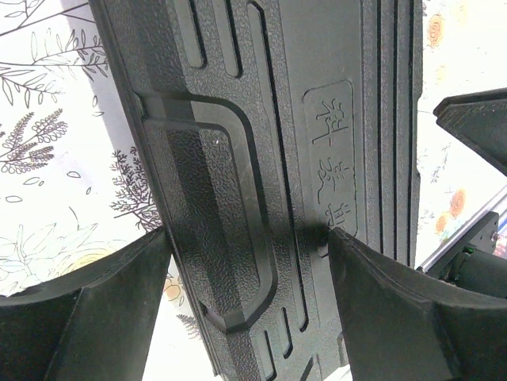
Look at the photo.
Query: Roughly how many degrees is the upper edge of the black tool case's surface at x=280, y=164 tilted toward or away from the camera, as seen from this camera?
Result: toward by 12 degrees
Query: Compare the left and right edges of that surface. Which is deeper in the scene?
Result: right
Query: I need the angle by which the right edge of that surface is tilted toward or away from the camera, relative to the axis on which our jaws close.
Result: away by 34 degrees
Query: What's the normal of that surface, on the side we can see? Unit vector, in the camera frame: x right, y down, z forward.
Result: (0.55, 0.23, -0.80)
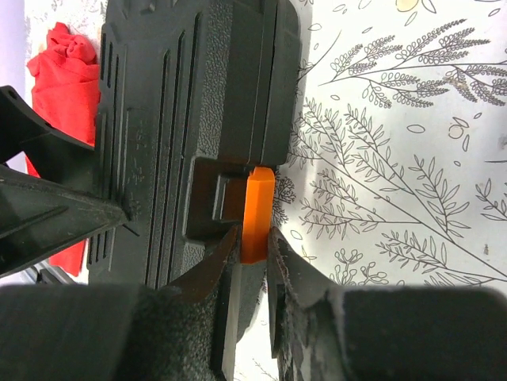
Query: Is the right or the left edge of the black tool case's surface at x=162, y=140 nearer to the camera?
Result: right
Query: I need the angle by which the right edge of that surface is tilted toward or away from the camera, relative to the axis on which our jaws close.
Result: toward by 42 degrees
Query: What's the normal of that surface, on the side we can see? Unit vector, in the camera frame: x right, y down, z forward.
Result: (-0.68, 0.03, -0.73)
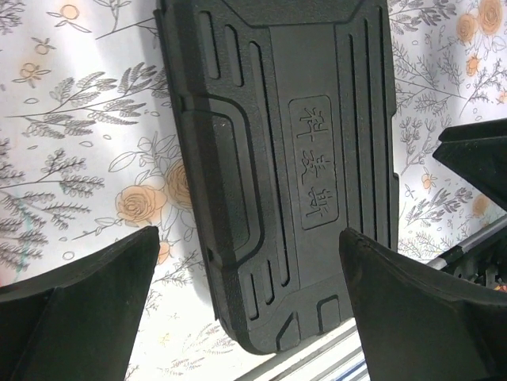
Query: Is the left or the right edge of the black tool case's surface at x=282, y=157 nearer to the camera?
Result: left
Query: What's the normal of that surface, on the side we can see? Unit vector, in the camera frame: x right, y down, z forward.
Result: (0.40, 0.15, -0.90)
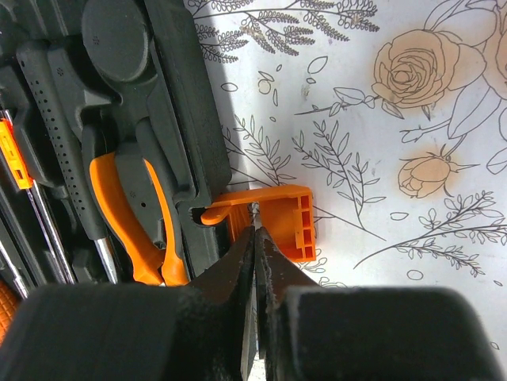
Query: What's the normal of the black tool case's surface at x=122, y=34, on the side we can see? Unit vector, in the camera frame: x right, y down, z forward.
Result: (-0.43, 0.30, -0.85)
